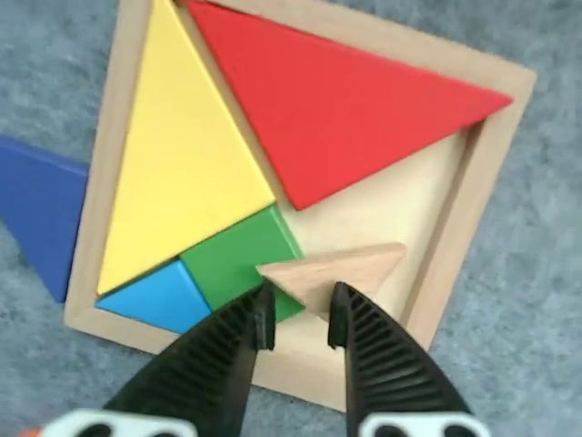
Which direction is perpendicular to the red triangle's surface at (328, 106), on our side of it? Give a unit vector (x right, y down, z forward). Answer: [-0.11, 0.21, -0.97]
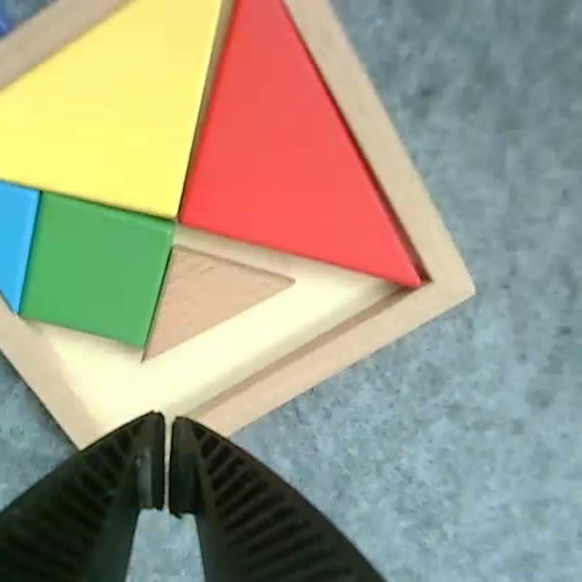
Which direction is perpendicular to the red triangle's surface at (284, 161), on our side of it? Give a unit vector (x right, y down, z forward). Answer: [0.18, 0.22, -0.96]
